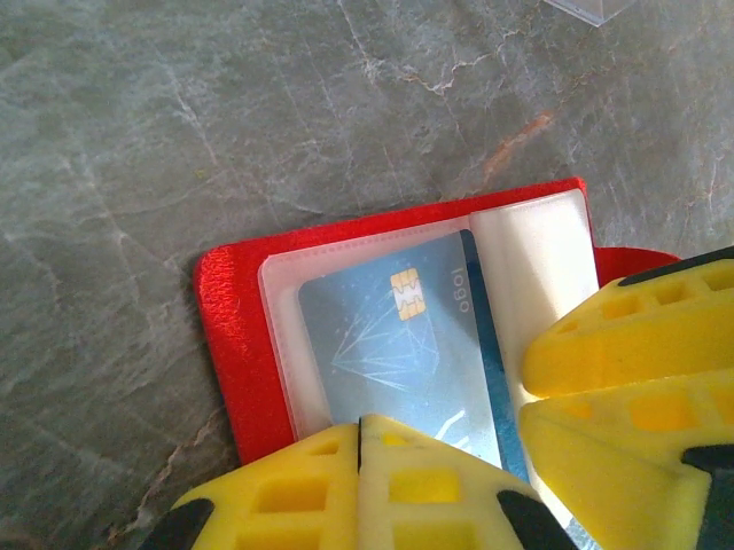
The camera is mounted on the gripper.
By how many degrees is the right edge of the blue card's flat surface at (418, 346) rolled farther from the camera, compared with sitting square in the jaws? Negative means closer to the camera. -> 36
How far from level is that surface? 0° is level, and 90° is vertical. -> 4°
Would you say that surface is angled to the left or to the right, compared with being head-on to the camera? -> Right
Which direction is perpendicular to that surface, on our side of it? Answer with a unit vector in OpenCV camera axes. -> [0.58, -0.09, -0.81]
